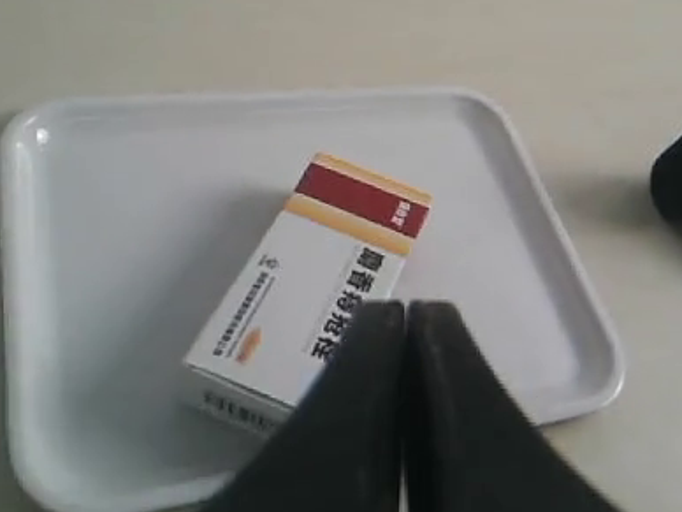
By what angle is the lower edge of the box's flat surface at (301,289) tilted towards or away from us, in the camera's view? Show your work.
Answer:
Normal (right, down, forward): x=0.12, y=-0.53, z=-0.84
Result: 30 deg towards us
